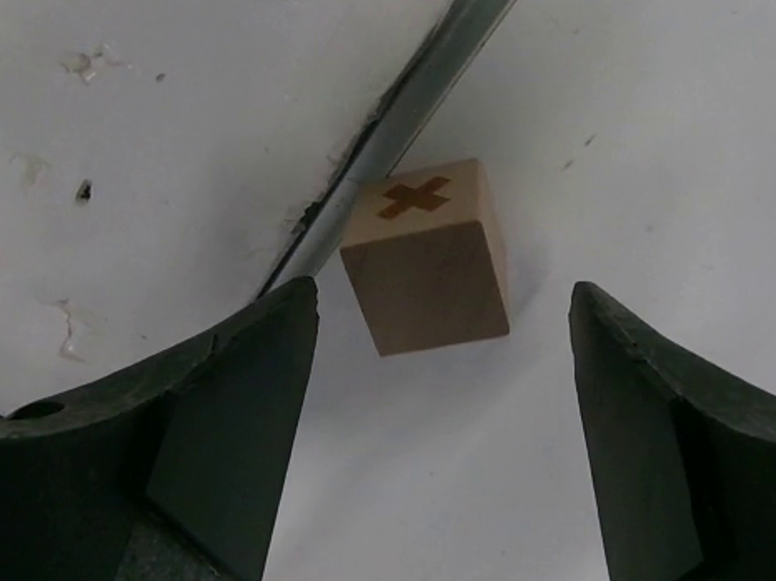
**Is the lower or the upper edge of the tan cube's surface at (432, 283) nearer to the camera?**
Upper

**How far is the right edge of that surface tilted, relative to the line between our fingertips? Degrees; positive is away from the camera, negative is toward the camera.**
1

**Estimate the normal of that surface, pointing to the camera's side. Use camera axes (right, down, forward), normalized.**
[-0.09, 0.57, -0.82]

